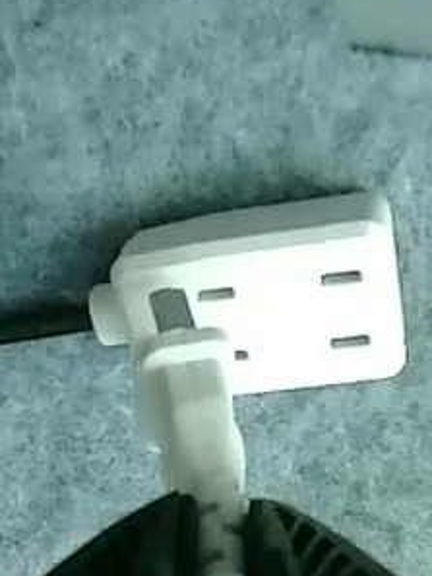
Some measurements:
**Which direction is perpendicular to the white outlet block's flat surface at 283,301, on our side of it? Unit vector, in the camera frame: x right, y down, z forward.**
(-0.12, 0.44, -0.89)

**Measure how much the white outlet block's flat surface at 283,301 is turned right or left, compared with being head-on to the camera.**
Left by 4°.

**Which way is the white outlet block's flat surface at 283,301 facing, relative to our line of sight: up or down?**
Down.

